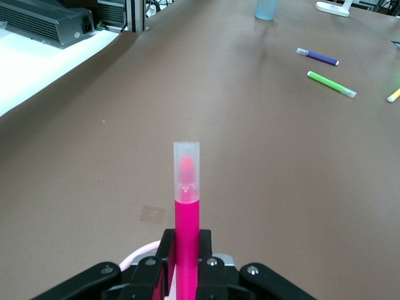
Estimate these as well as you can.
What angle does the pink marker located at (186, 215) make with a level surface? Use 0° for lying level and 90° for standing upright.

42°

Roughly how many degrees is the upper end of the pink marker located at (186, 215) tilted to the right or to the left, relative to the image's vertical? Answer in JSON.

{"direction": "left", "degrees": 1}

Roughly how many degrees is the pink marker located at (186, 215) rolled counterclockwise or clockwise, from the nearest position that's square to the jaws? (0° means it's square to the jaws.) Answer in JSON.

{"direction": "none", "degrees": 0}

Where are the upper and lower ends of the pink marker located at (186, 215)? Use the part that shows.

(186, 142) and (187, 299)

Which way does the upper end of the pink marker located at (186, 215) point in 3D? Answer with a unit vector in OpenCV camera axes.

[-0.01, -1.00, 0.05]

